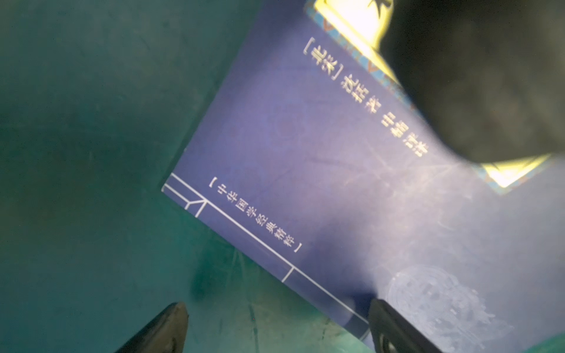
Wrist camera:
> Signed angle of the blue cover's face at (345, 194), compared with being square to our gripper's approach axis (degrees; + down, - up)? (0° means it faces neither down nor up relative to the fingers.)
-15
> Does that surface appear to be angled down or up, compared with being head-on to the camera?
Down
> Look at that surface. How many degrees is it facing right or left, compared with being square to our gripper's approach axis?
Left by 2 degrees
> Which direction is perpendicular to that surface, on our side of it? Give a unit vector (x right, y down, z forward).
[-0.02, 0.18, -0.98]
